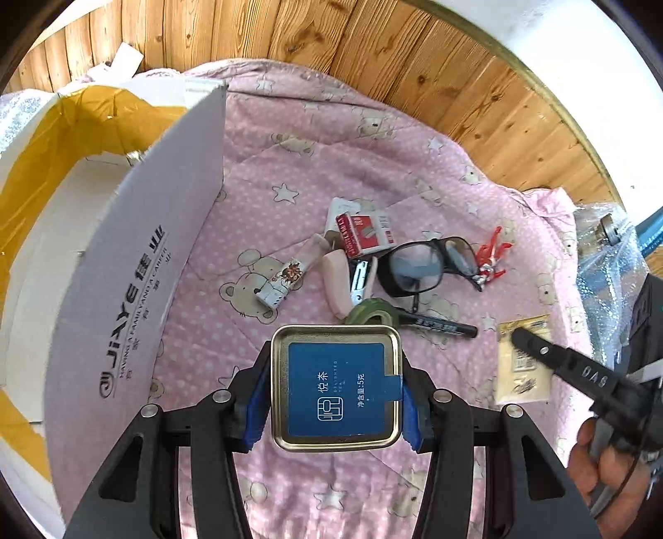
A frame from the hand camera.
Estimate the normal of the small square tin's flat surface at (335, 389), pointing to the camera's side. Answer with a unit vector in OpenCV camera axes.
(0.07, -0.37, -0.93)
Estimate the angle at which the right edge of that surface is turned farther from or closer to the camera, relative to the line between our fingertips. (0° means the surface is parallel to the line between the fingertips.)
Farther by 3 degrees.
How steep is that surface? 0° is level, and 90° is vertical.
12 degrees.
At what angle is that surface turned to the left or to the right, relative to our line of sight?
Right by 5 degrees.
